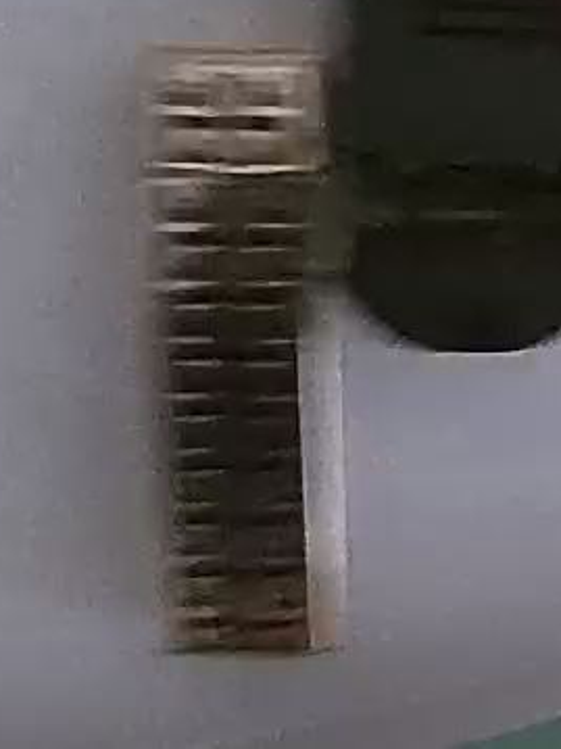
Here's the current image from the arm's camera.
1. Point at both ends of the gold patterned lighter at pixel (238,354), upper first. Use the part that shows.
(230,46) and (253,655)
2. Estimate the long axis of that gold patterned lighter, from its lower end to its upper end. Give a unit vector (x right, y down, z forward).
(-0.03, -0.99, -0.14)
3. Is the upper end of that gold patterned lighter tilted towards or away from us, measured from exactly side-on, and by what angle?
Towards us by 8 degrees.
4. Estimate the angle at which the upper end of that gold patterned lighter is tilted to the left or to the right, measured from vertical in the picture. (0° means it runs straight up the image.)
To the left by 2 degrees.
